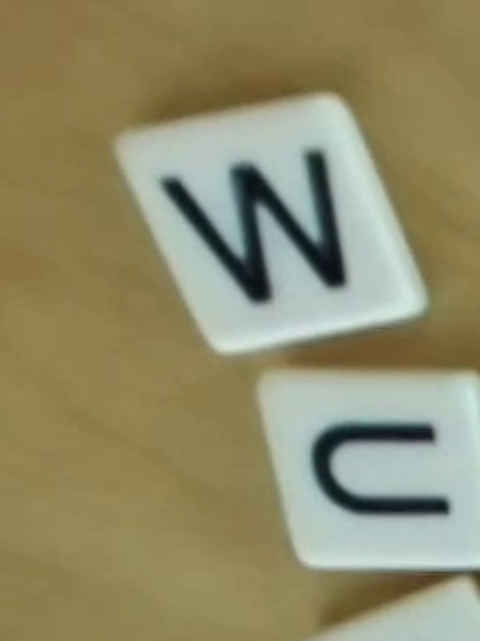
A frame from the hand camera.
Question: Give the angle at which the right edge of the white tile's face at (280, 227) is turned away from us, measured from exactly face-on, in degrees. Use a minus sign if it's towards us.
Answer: -23

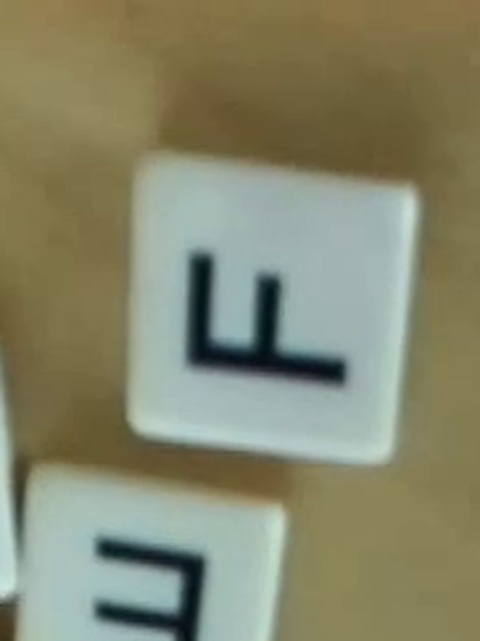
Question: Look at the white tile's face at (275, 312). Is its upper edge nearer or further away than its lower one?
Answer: nearer

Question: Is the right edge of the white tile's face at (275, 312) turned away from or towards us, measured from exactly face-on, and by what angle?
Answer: towards by 4 degrees

